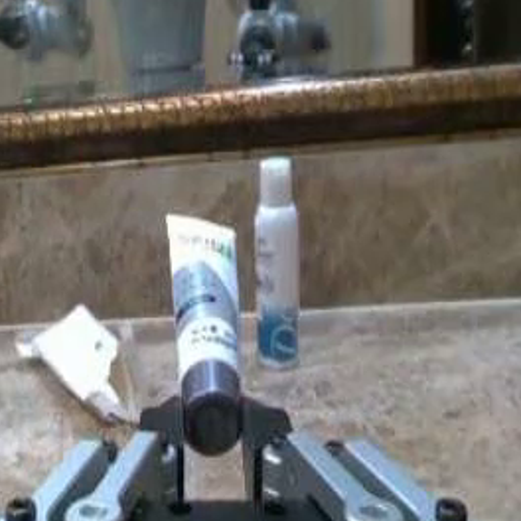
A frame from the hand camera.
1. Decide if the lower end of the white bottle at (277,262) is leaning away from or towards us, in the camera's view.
Away
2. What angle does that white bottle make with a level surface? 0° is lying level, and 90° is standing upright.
1 degree
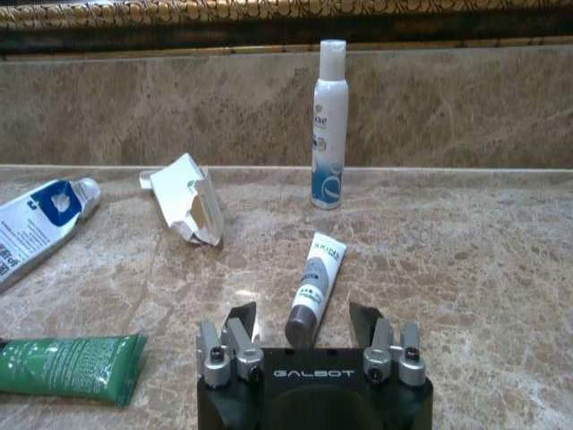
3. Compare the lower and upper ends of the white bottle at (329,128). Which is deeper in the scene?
Lower
